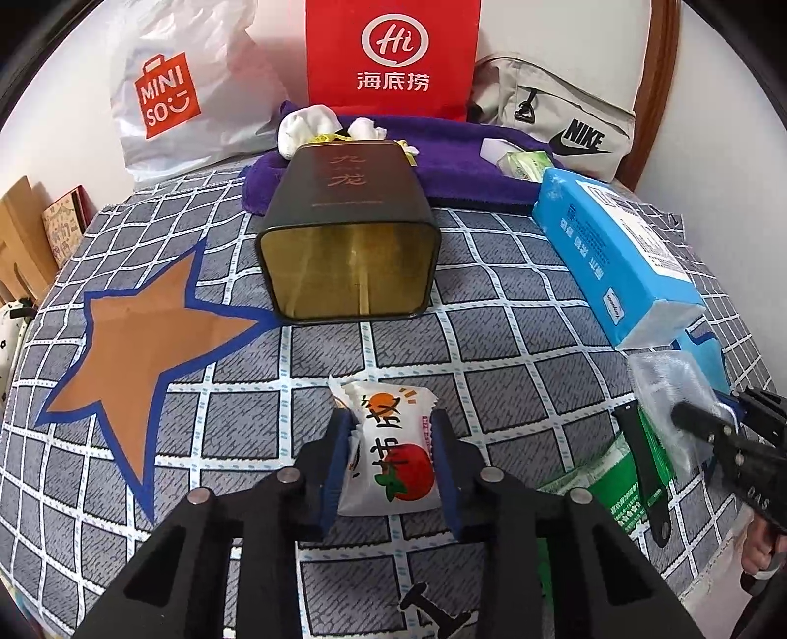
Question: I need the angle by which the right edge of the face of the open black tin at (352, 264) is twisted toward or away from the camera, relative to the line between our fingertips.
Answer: away by 6°

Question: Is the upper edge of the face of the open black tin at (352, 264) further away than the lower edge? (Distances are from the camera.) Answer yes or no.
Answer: no

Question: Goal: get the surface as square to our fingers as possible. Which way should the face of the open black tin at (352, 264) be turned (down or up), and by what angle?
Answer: turn it up by 40°

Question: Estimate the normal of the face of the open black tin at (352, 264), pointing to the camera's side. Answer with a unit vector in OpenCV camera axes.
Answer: x=0.11, y=0.77, z=-0.63

